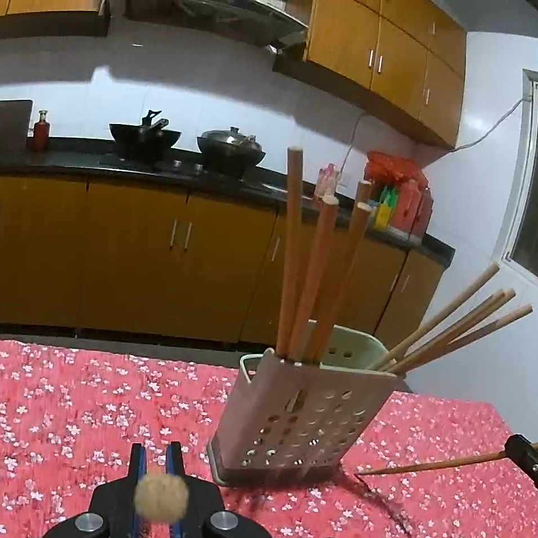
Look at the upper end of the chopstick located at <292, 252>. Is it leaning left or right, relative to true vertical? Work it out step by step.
Ends: upper <295, 147>; lower <281, 358>
Axis, lower to upper (right, down, forward): x=0.05, y=-0.87, z=-0.49
Up: x=0.31, y=-0.91, z=-0.26
Result: Left.
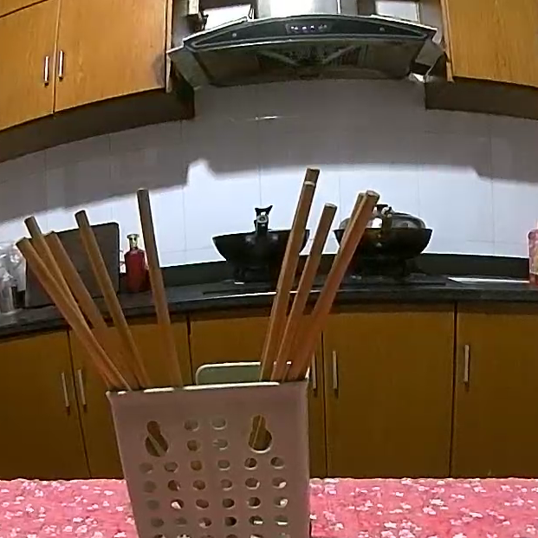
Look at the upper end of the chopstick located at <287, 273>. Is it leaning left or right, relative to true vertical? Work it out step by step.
Ends: upper <313, 168>; lower <264, 380>
Axis, lower to upper (right, down, forward): x=0.20, y=-0.96, z=-0.20
Up: x=-0.05, y=-1.00, z=0.00
Result: Right.
